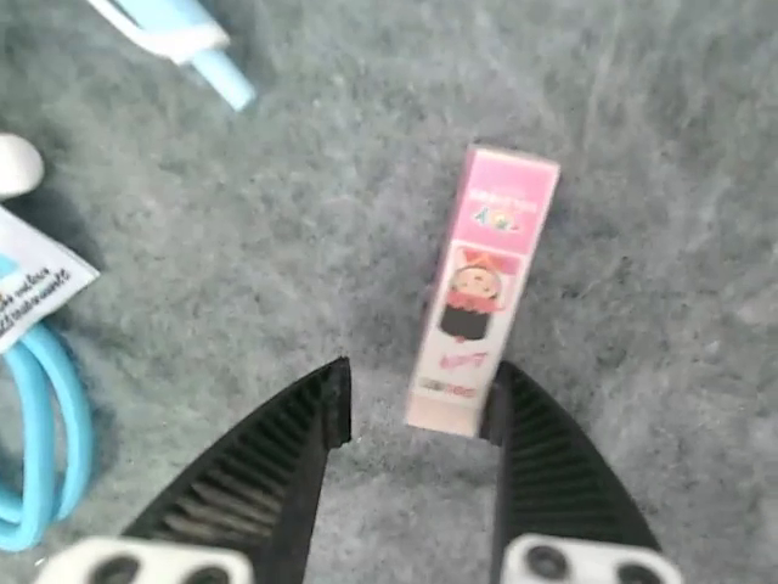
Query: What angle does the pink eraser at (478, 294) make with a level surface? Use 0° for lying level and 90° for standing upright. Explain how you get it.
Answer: Ends: upper (519, 152); lower (437, 433)
Axis, lower to upper (right, down, forward): [0.20, -0.90, -0.39]
Up: [0.00, 0.30, -0.95]
Result: 6 degrees
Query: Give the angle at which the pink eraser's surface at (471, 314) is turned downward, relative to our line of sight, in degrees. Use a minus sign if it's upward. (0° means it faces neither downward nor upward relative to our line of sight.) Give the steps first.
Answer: Normal (right, down, forward): [-0.11, 0.38, -0.92]
Result: 25
